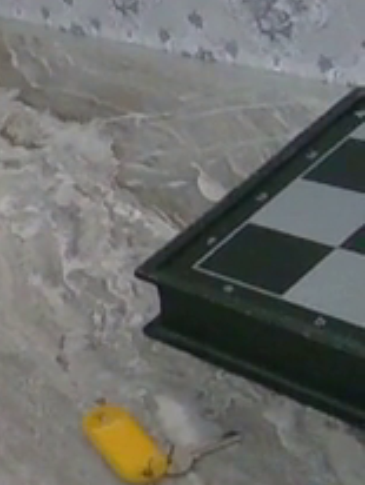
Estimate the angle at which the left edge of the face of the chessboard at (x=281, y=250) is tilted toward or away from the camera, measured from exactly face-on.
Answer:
away by 2 deg
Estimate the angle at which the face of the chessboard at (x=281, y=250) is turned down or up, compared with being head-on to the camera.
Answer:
up by 50 deg
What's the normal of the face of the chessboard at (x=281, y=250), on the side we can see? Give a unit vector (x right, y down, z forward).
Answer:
[-0.08, -0.77, -0.63]
